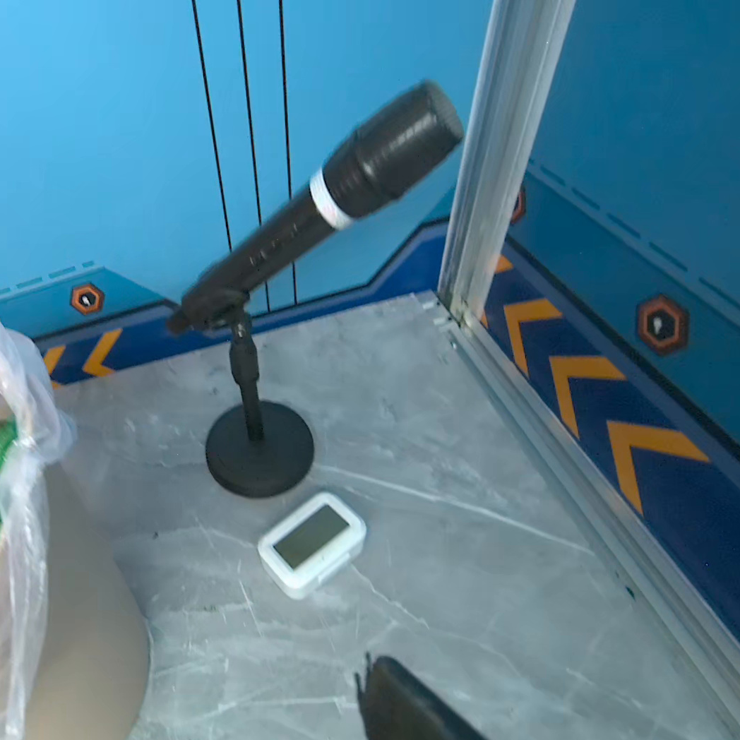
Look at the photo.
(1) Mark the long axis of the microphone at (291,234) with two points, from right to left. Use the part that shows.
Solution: (451,103) and (171,333)
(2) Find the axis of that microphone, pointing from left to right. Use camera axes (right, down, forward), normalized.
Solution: (0.81, -0.38, -0.44)
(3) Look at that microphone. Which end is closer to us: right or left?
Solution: Right
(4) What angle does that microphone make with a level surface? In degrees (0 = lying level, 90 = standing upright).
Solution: 39 deg
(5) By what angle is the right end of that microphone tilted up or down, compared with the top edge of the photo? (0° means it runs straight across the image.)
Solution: Up by 39 deg
